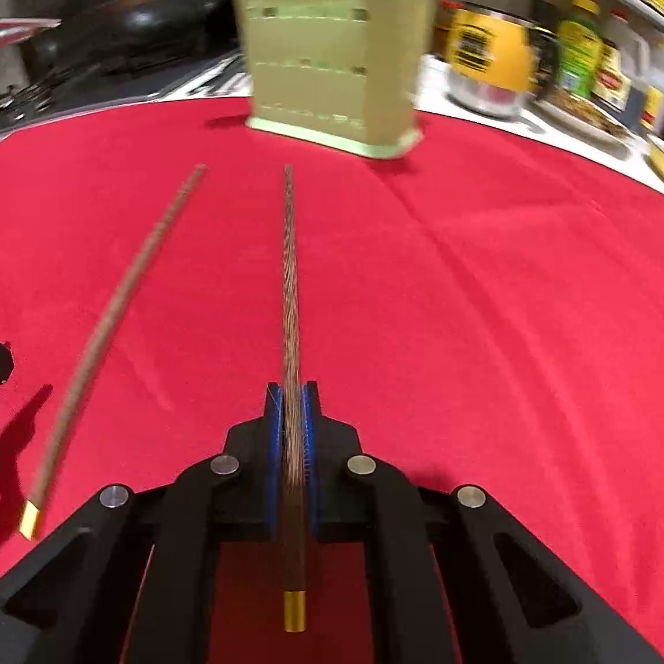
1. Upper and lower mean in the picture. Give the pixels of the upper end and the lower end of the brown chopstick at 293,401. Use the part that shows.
288,165 and 296,633
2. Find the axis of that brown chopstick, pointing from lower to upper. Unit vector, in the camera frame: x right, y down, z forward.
(-0.08, -0.81, 0.58)
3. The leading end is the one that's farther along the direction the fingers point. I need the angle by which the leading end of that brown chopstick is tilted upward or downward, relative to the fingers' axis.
up by 35 degrees
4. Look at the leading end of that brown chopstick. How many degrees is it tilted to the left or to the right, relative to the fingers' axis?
left by 1 degree
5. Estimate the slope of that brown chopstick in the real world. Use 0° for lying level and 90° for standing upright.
3 degrees
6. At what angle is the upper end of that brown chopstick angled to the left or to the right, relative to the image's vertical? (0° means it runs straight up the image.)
left by 1 degree
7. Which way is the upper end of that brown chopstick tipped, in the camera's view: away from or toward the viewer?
away
